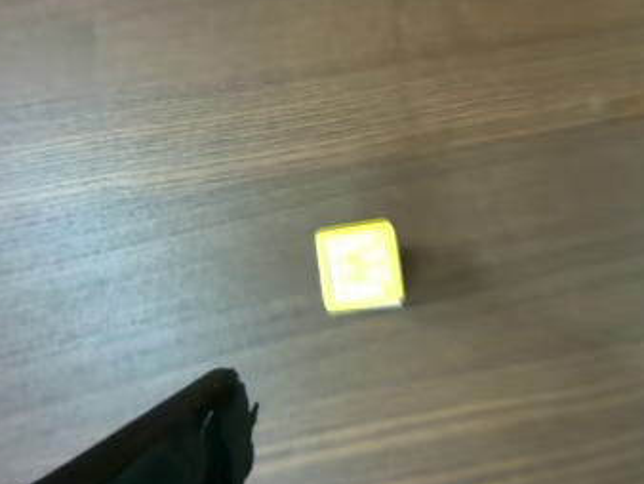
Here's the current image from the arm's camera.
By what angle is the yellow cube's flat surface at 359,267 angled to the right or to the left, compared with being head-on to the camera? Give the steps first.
Normal (right, down, forward): x=-0.15, y=-0.11, z=-0.98
Result: left by 5°
